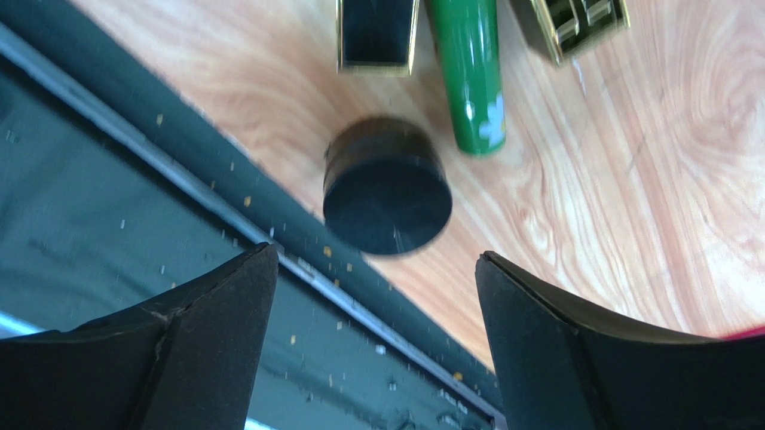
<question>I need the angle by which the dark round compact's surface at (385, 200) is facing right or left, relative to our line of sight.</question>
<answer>Right by 5 degrees</answer>
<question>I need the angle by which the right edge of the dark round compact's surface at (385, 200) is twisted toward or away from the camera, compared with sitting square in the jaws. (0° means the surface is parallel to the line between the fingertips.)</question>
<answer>Away from the camera by 4 degrees</answer>
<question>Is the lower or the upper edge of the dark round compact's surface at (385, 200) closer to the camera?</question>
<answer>The upper edge</answer>
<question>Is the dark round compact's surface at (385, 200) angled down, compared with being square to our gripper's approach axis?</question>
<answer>Nope</answer>
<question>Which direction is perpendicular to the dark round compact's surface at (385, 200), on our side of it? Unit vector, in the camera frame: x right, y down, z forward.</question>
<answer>(0.07, 0.57, -0.82)</answer>
